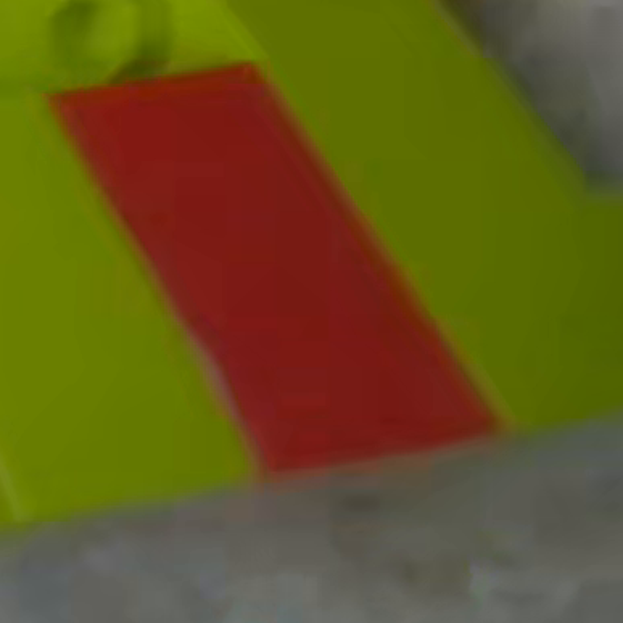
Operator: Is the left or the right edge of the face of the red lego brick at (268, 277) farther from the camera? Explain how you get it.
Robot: Normal (right, down, forward): (0.69, -0.38, -0.62)
Result: right
